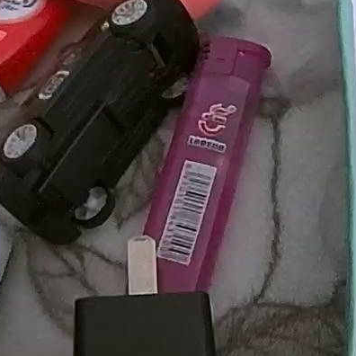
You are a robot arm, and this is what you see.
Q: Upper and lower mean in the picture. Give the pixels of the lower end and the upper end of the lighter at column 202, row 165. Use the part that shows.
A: column 167, row 294 and column 236, row 36
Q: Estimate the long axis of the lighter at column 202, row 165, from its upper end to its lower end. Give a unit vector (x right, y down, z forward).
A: x=-0.25, y=0.90, z=-0.35
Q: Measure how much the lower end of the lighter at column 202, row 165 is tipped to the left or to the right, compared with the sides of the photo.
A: To the left by 15°.
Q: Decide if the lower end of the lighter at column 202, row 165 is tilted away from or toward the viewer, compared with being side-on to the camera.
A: Toward the viewer.
